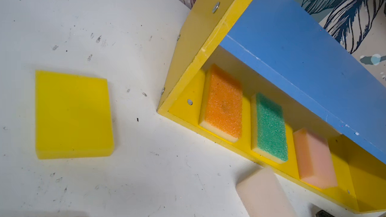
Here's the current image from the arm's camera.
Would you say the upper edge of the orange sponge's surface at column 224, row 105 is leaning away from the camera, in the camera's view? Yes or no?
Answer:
Yes
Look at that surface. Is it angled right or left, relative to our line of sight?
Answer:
Right
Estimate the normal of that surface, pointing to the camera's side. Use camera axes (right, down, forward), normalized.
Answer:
[0.50, -0.50, -0.70]
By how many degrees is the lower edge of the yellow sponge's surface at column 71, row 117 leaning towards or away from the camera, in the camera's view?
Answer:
Towards the camera by 28 deg
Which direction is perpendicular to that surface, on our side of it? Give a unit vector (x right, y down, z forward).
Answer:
[0.51, -0.50, -0.70]
